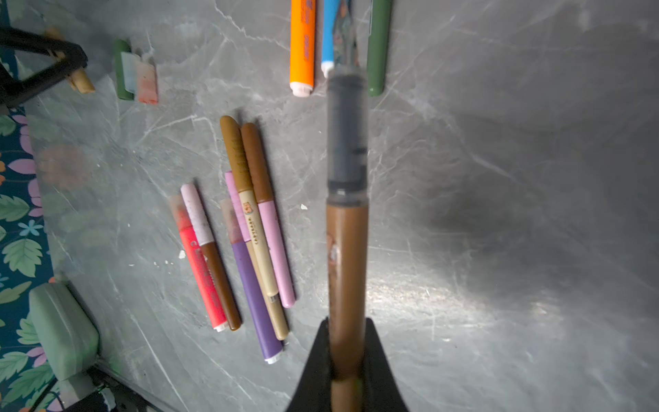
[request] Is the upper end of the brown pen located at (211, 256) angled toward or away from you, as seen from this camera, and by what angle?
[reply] 3° away
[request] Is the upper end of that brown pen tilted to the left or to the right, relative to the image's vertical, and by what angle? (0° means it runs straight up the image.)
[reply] 20° left
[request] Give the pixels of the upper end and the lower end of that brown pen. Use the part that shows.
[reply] (186, 183) and (237, 328)
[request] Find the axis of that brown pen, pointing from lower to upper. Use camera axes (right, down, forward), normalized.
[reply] [-0.38, -0.92, 0.05]
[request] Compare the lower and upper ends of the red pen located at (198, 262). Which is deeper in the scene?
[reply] upper
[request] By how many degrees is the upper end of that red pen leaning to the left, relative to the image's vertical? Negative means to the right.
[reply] 19
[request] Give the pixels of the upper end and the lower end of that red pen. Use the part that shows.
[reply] (174, 195) and (221, 330)
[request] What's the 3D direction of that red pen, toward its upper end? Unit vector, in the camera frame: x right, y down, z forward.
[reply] [-0.44, -0.88, 0.16]
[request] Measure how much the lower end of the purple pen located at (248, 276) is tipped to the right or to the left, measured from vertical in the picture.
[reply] 17° right
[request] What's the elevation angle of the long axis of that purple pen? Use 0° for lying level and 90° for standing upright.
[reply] 0°
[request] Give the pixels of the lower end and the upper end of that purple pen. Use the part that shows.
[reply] (274, 362) and (225, 199)
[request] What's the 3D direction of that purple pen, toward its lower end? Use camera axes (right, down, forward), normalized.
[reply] [0.33, 0.94, -0.05]
